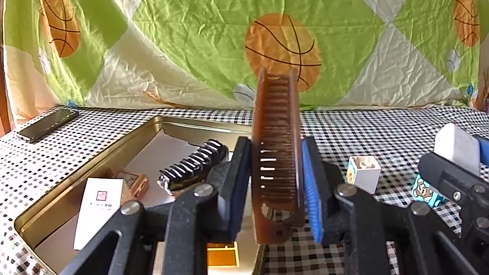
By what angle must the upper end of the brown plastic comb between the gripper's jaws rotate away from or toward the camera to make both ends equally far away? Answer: turn it toward the camera by 22 degrees
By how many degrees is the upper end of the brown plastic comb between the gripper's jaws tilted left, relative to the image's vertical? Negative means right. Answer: 1
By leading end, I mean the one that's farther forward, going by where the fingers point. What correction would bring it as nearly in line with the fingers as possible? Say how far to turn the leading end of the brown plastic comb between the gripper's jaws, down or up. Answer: turn it down by 38 degrees
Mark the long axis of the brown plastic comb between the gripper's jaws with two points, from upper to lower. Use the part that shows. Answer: column 275, row 68 and column 278, row 243
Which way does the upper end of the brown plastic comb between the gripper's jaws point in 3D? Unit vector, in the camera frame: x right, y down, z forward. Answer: (0.05, -0.92, 0.39)
